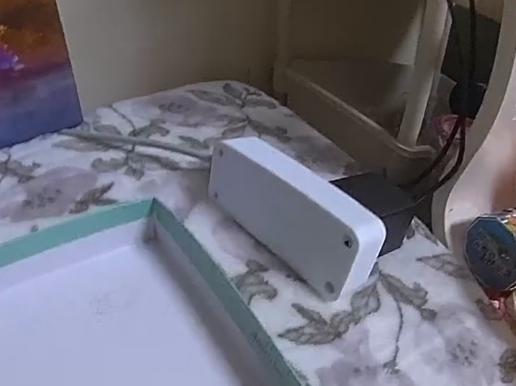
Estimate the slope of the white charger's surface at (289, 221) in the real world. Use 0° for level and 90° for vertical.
83 degrees.

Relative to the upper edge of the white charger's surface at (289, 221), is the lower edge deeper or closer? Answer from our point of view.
Deeper.

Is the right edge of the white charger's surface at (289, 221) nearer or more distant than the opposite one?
Nearer.

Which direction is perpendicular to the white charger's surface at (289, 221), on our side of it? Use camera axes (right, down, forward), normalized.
x=-0.70, y=0.20, z=-0.69

